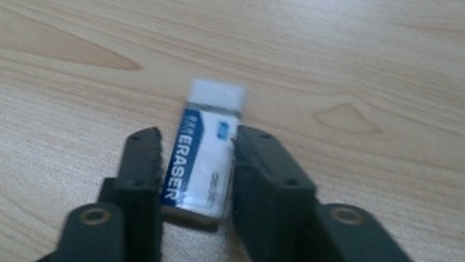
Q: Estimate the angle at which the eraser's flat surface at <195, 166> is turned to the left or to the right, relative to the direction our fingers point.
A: 2° to the left
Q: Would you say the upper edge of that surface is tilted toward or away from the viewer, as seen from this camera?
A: away from the viewer
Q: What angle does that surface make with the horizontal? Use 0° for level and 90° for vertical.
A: 2°
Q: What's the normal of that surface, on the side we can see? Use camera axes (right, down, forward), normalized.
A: [0.15, -0.42, -0.89]
